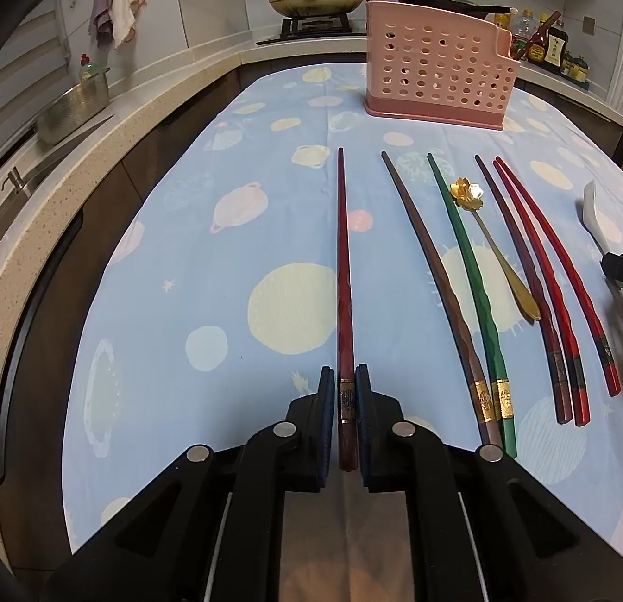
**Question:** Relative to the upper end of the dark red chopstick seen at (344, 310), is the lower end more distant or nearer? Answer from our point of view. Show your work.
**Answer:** Ends: lower (348, 471); upper (340, 148)
Axis, upper to lower (right, down, forward): x=-0.04, y=0.84, z=-0.54
Result: nearer

